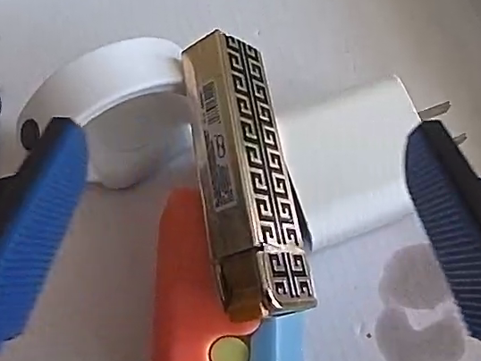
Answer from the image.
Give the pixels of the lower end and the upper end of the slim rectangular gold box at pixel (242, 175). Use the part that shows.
(270, 317) and (216, 31)

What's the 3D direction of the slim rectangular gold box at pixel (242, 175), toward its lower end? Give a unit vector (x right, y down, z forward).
x=0.17, y=0.93, z=-0.32

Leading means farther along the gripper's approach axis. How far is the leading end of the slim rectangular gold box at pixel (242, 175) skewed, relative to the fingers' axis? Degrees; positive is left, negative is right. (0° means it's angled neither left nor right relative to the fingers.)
12

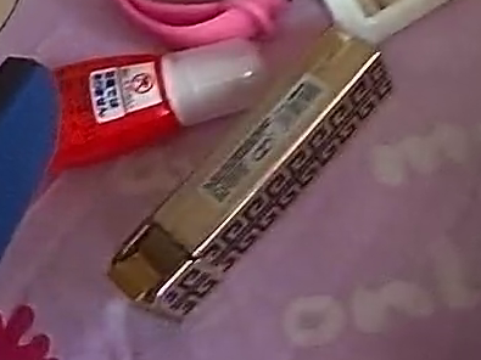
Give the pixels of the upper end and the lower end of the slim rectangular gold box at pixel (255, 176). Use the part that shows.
(371, 44) and (135, 303)

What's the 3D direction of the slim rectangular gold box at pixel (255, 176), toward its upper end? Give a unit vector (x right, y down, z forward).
x=0.66, y=-0.75, z=0.03

